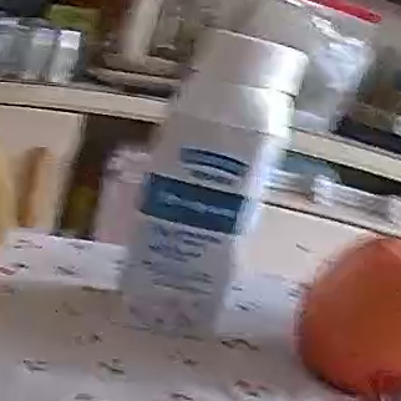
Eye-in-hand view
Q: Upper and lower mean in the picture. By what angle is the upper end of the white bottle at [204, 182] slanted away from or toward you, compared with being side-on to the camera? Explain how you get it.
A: Ends: upper [256, 37]; lower [160, 331]
Axis, lower to upper (right, down, forward): x=0.26, y=-0.95, z=-0.14
Result: 7 degrees toward.
